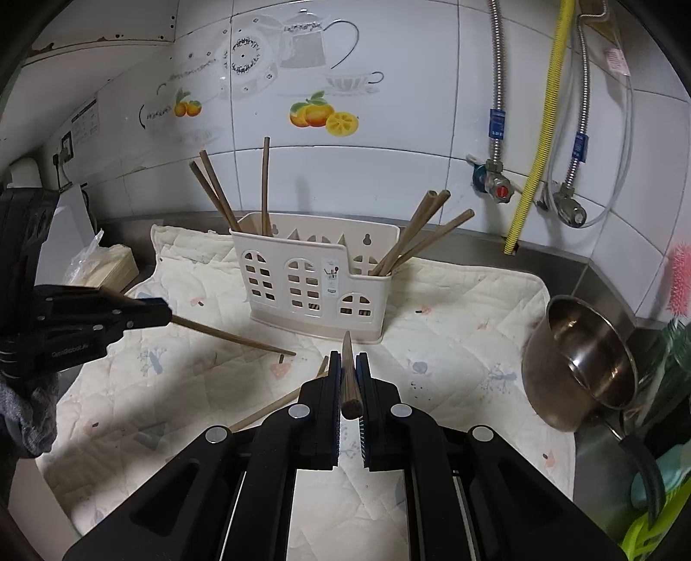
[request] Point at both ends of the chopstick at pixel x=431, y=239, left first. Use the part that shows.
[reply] x=389, y=268 and x=472, y=210
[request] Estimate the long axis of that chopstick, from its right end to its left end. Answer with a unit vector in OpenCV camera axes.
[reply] [-0.45, 0.37, 0.81]
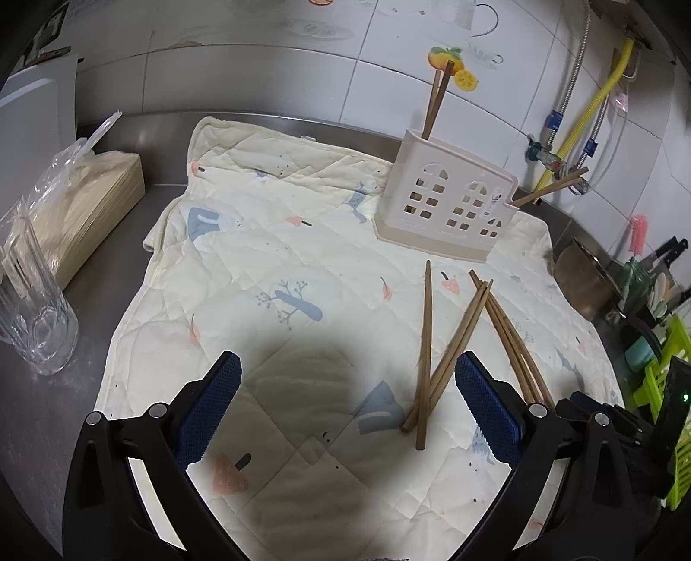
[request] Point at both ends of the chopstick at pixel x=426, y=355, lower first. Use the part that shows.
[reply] x=418, y=449 and x=427, y=260
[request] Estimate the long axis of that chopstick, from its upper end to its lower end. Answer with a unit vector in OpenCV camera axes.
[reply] [-0.23, 0.63, -0.75]
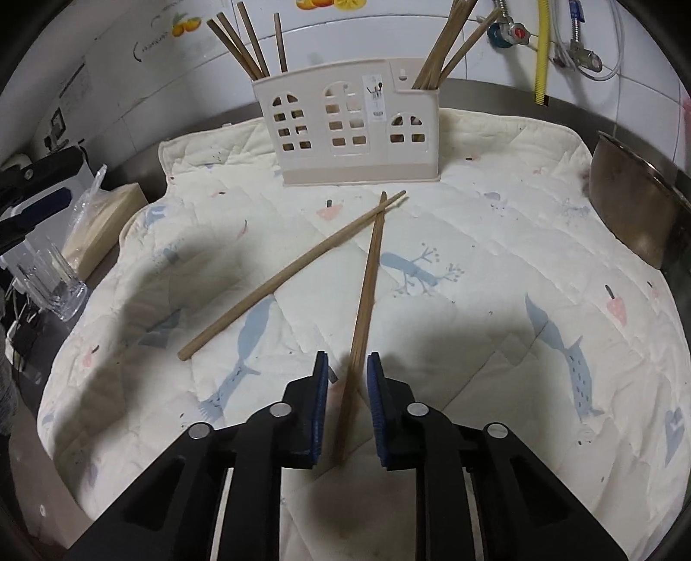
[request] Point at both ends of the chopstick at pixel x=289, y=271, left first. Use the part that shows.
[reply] x=179, y=358 and x=406, y=192
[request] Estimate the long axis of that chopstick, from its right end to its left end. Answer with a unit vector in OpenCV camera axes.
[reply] [-0.73, 0.58, -0.36]
